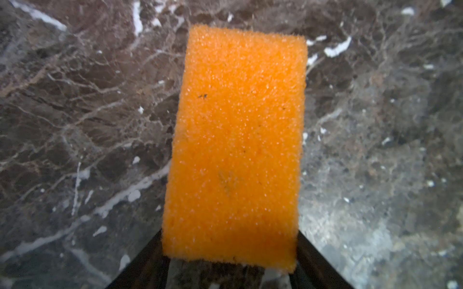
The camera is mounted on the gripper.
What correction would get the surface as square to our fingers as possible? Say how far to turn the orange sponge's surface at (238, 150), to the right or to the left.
0 degrees
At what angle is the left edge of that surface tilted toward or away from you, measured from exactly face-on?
5 degrees toward
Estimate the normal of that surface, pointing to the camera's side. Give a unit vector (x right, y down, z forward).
(0.03, -0.12, -0.99)
